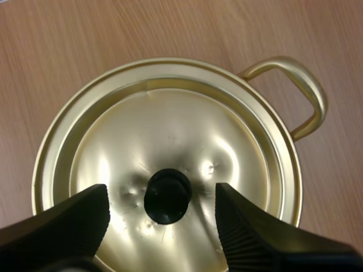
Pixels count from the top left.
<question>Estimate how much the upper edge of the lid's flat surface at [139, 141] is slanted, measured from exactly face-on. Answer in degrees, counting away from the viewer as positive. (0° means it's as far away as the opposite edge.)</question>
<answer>3</answer>
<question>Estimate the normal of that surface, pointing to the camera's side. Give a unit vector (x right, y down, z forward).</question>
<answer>x=-0.03, y=-0.07, z=-1.00</answer>
